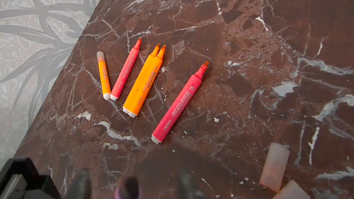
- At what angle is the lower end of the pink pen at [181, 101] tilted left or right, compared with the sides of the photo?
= 33° left.
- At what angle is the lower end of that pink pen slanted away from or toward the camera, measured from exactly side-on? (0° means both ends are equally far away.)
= 2° toward.
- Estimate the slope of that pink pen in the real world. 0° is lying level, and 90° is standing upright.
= 0°.
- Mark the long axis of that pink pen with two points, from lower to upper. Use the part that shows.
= [154, 142] and [207, 61]
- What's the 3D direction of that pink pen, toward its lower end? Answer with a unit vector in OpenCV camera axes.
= x=-0.58, y=0.81, z=-0.03
